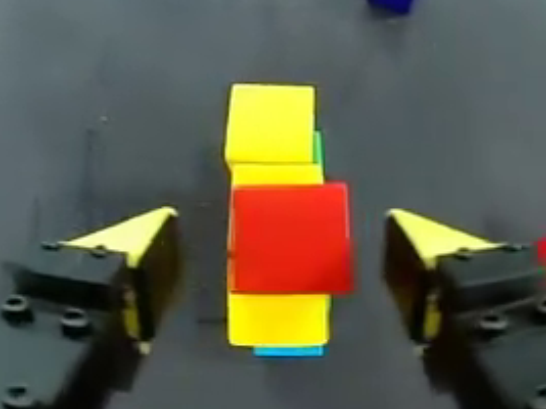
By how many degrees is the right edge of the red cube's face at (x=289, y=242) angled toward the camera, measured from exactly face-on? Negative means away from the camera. 0
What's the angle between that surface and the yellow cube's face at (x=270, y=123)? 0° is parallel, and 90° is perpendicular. 10 degrees.
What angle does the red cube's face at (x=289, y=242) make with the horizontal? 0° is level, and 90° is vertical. 11 degrees.
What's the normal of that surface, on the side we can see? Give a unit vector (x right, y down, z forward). (-0.04, -0.03, -1.00)
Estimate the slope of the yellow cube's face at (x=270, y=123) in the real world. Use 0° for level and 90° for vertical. 2 degrees.
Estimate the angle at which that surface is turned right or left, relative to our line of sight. 0 degrees.
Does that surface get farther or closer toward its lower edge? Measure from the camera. Closer.
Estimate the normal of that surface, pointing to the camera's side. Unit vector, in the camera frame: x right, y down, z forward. (0.00, -0.20, -0.98)
